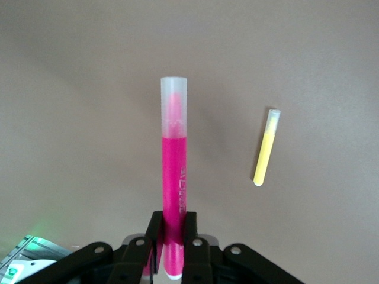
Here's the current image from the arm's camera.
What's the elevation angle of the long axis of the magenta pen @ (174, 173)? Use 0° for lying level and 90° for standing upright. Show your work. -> Ends: lower (173, 279); upper (175, 77)
Axis, upper to lower (right, down, forward): x=-0.02, y=0.99, z=0.15
Up: x=0.01, y=0.51, z=-0.86
Result: 22°.
